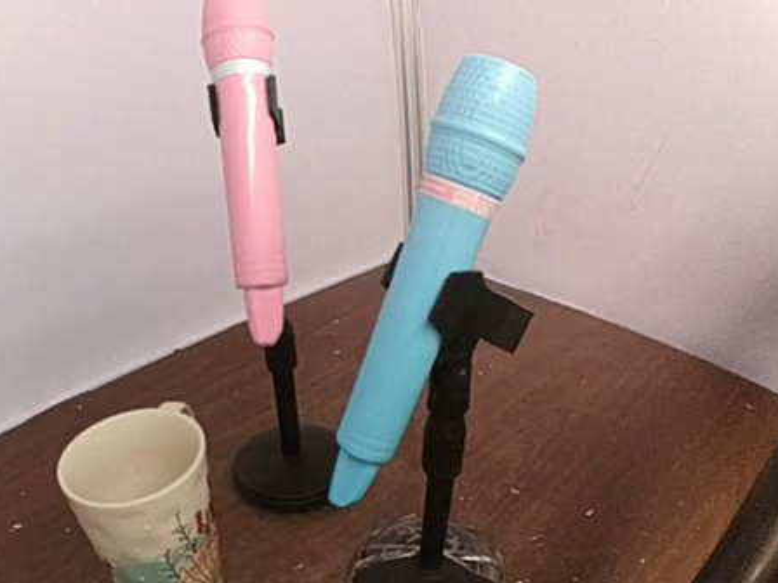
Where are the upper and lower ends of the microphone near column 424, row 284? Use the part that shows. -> column 502, row 59 and column 335, row 505
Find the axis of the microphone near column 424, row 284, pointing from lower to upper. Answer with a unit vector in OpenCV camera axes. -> x=0.34, y=-0.92, z=-0.20
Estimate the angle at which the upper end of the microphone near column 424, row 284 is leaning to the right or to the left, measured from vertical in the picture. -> To the right by 21°.
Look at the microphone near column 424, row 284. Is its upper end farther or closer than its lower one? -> Closer.
